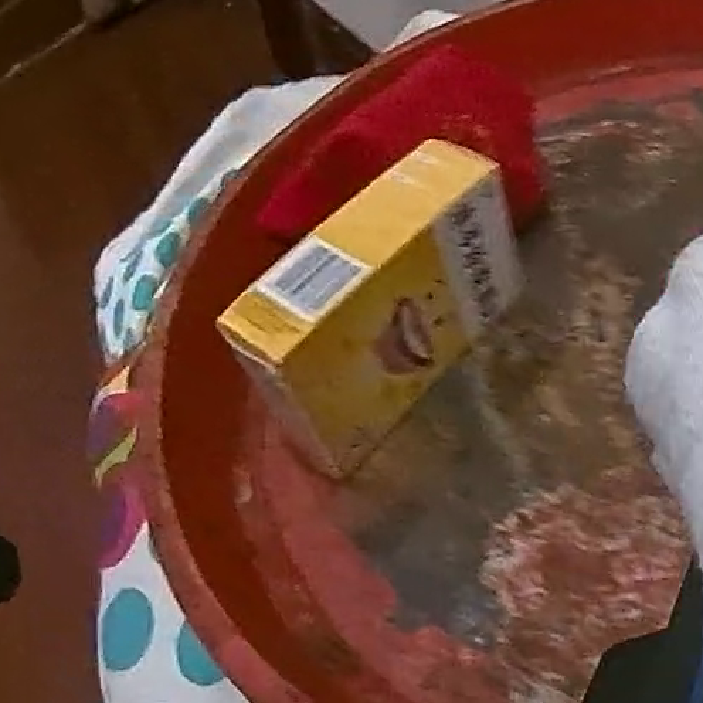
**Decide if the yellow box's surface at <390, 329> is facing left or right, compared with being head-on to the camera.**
right

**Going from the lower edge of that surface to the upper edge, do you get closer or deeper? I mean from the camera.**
closer

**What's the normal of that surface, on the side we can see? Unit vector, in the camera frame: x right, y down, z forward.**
[0.63, 0.38, -0.68]

